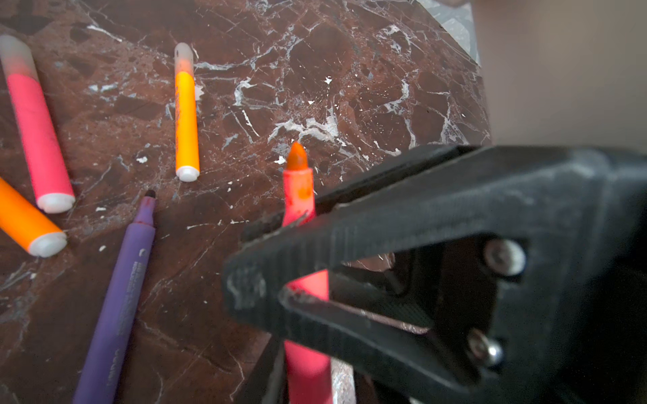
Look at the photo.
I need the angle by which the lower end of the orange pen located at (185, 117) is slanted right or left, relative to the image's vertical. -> right by 2 degrees
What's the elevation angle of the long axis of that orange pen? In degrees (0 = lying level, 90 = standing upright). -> 0 degrees
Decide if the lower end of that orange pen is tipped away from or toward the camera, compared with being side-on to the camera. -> toward the camera
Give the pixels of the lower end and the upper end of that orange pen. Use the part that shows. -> (188, 181) and (182, 42)
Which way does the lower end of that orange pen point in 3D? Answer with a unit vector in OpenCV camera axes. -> (0.25, 0.90, -0.35)
